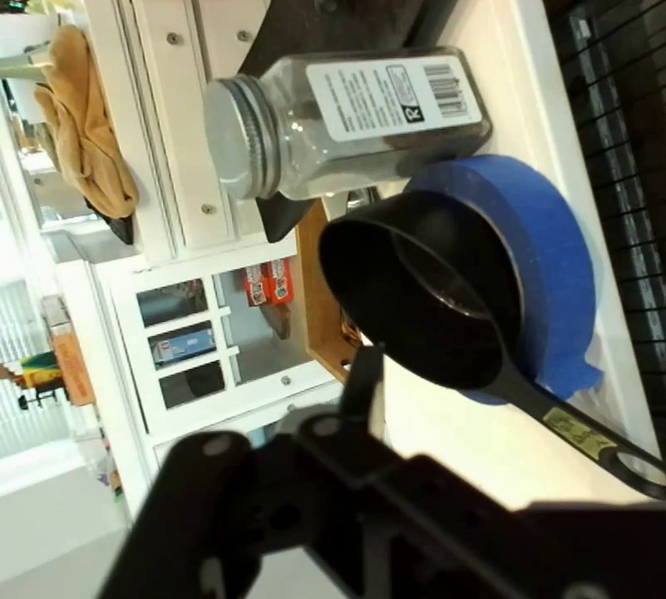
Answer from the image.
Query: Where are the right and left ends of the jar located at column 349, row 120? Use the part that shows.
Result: column 484, row 88 and column 210, row 153
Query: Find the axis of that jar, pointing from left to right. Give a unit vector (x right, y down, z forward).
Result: x=0.88, y=-0.35, z=0.33
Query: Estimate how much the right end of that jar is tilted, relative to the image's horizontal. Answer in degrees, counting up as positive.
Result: 13
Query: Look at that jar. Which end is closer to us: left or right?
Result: the left end
